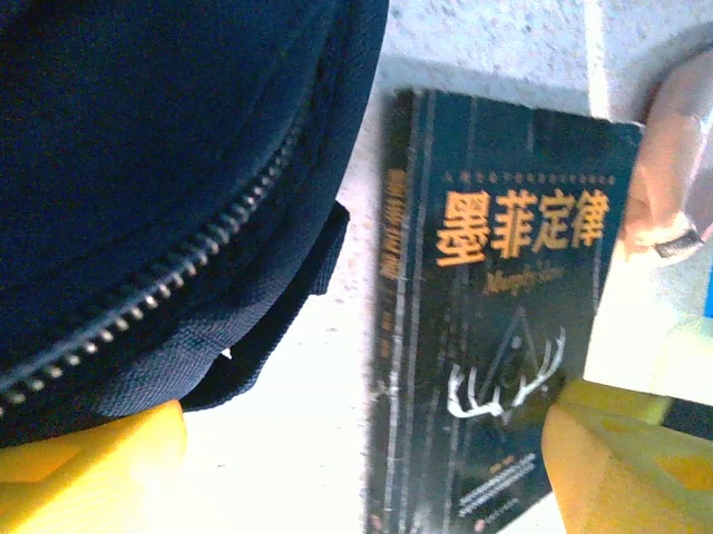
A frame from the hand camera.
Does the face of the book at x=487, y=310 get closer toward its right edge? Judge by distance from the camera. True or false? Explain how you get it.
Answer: Normal (right, down, forward): (0.56, 0.22, -0.80)
Result: false
